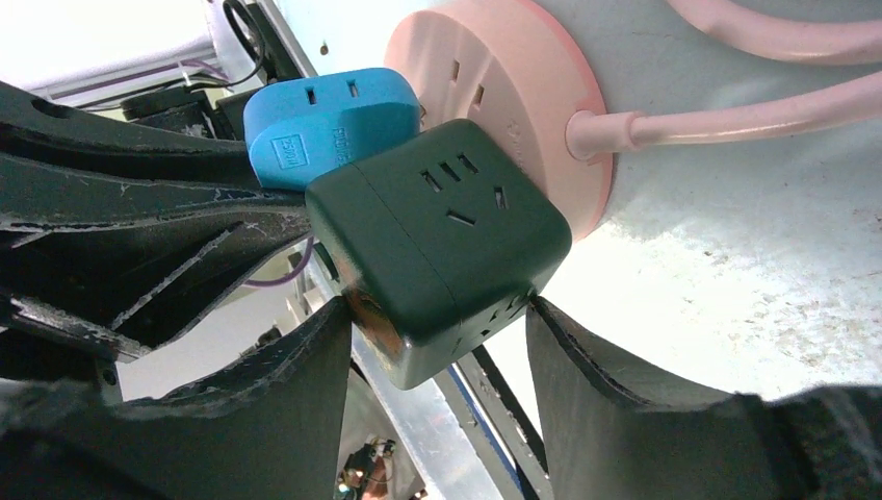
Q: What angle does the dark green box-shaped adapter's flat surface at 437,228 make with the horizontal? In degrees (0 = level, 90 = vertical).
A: 88°
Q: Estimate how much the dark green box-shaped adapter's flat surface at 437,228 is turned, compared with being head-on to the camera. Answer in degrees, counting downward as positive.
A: -31
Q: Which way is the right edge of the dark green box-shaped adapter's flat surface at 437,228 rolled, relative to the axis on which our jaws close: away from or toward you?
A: away from me
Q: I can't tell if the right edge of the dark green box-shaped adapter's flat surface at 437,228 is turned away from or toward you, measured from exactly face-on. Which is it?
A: away from me
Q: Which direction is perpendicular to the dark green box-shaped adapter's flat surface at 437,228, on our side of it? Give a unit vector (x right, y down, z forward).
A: (0.13, -0.48, -0.87)
